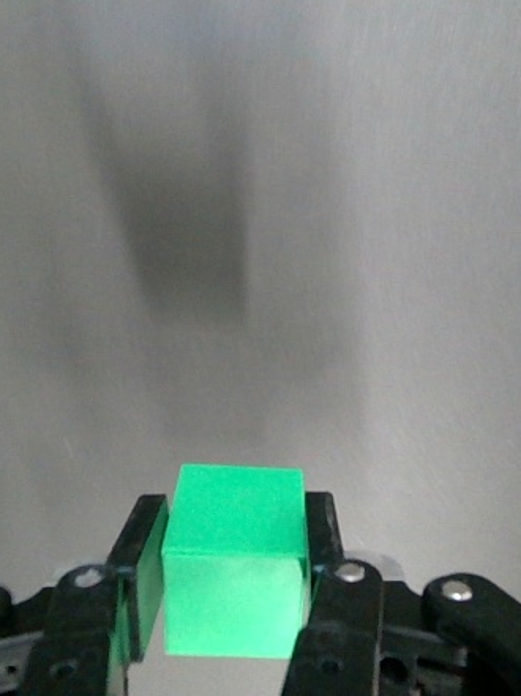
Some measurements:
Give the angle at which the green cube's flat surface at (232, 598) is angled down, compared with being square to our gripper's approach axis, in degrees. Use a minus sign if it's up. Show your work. Normal (right, down, forward): [-0.13, 0.39, -0.91]
Fingers: [0.03, -0.13, 0.99]
Result: 16
